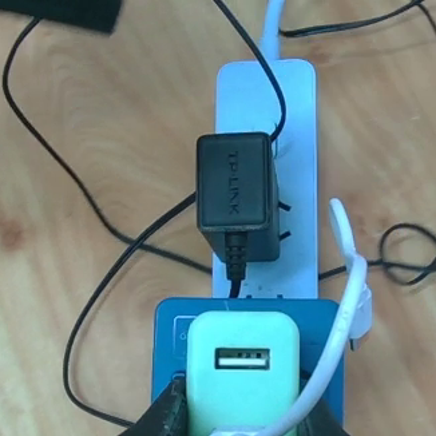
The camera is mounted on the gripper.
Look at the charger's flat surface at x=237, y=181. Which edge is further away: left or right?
the left edge
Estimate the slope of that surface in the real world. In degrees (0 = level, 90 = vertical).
6 deg
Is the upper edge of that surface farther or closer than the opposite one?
farther
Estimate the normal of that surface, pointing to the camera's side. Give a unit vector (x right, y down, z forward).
[-0.19, -0.28, -0.94]
